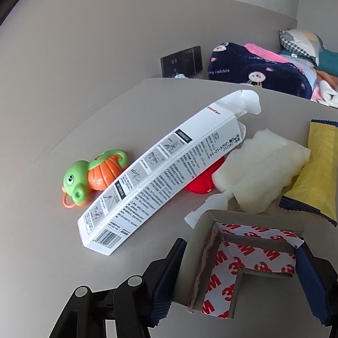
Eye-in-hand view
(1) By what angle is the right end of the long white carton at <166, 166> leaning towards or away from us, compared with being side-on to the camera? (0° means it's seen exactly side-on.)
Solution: away by 3°
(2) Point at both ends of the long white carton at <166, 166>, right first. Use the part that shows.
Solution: <257, 95> and <87, 250>
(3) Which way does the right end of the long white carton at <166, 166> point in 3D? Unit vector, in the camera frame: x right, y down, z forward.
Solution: x=0.75, y=-0.66, z=0.04
